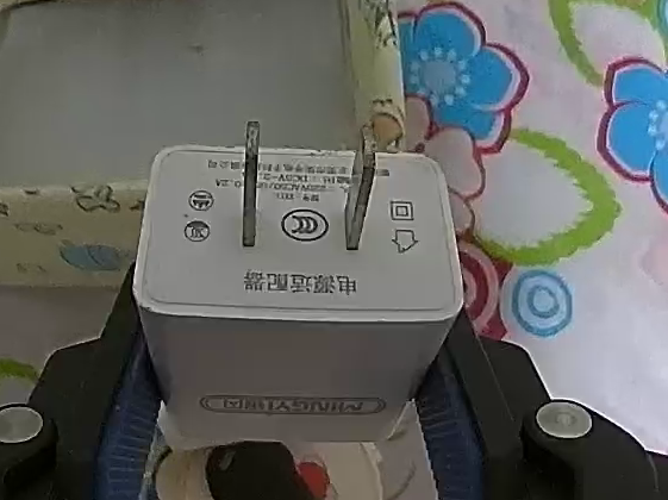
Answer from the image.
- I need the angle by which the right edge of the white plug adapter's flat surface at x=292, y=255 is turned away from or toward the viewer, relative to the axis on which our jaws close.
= 2 deg away from the viewer.
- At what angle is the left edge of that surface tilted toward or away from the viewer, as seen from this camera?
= 3 deg toward the viewer.
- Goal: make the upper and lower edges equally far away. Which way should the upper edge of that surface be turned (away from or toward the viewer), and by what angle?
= Turn it 27 deg toward the viewer.
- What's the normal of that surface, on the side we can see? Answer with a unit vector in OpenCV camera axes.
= x=0.09, y=-0.46, z=-0.88
